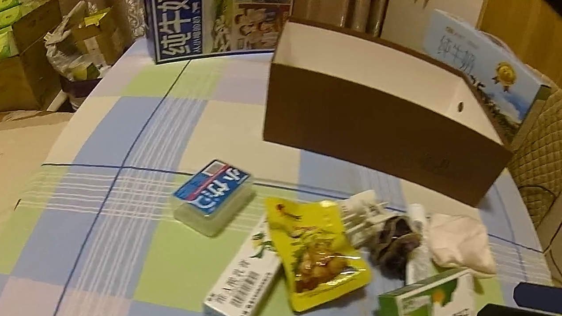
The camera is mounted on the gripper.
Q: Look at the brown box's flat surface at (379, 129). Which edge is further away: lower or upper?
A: lower
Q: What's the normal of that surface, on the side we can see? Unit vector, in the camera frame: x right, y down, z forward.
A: [-0.15, 0.64, -0.76]
